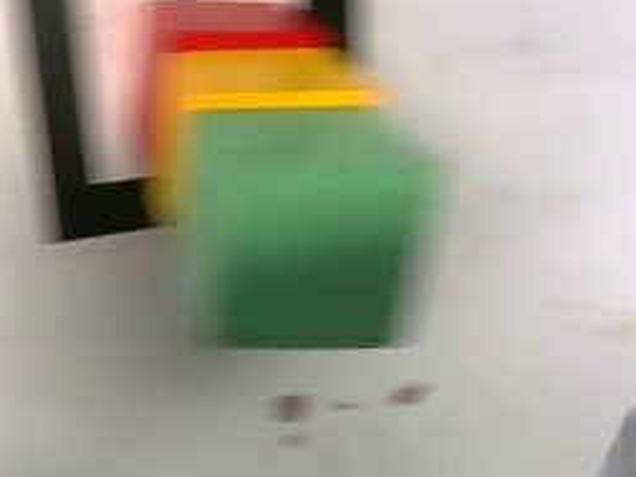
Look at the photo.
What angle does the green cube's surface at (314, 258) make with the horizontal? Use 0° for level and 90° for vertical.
0°
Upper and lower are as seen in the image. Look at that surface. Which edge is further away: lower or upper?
lower
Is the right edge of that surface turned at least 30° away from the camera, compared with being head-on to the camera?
no
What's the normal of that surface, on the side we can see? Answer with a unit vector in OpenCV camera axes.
[0.29, 0.40, -0.87]
